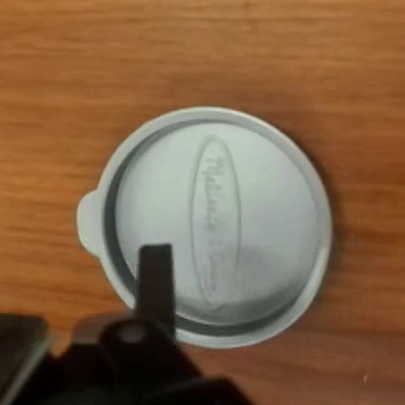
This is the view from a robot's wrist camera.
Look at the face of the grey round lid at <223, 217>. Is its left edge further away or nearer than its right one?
further away

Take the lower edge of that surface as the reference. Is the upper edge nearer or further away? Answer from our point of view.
nearer

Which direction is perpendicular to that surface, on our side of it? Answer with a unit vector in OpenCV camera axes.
(-0.28, 0.18, -0.94)

